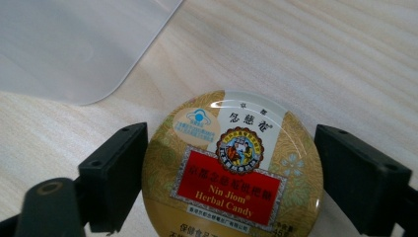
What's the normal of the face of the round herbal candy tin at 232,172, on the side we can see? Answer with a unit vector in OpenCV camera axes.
x=-0.06, y=-0.10, z=-0.99

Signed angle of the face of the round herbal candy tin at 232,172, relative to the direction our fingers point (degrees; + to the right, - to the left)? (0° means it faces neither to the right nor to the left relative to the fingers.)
-4

